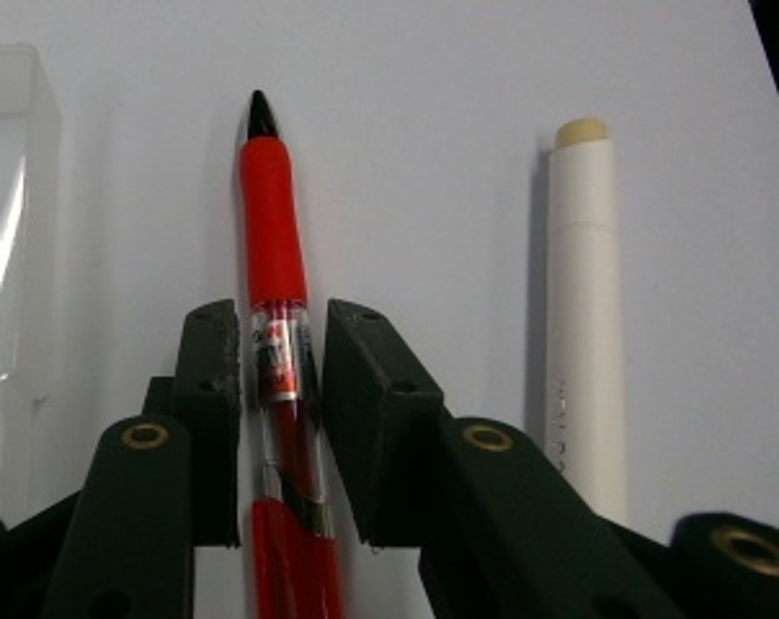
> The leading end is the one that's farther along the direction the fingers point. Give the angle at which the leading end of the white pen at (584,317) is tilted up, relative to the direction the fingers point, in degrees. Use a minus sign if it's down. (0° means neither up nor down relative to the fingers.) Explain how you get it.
Ends: upper (583,119); lower (584,517)
Axis, lower to upper (right, down, forward): (0.10, -0.93, 0.35)
Fingers: (-0.25, -0.32, 0.91)
Result: 53
